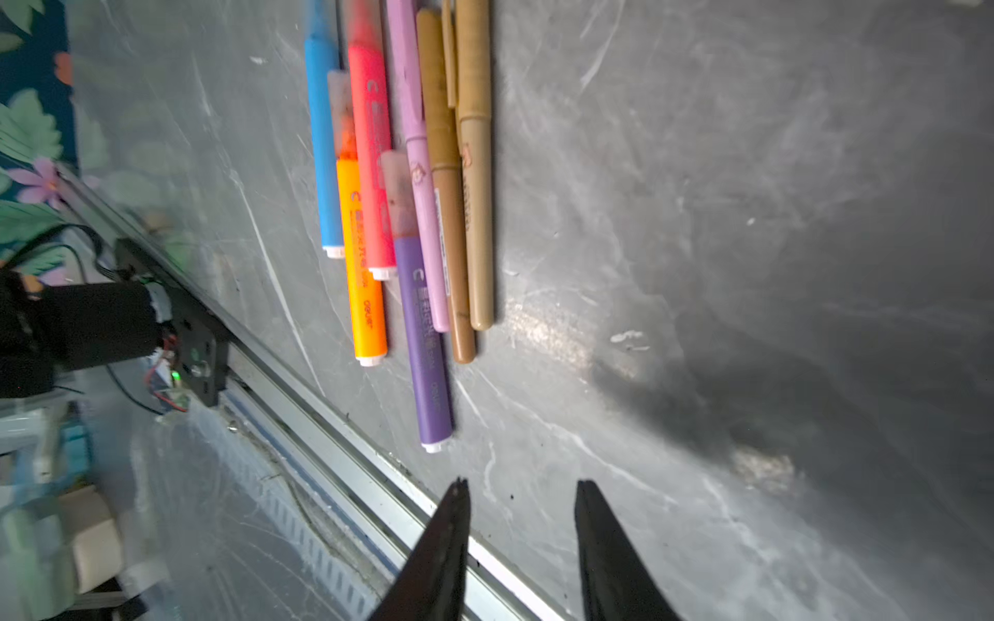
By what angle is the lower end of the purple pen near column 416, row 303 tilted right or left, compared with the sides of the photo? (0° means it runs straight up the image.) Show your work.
Ends: lower column 440, row 451; upper column 392, row 151
Result: right by 9 degrees
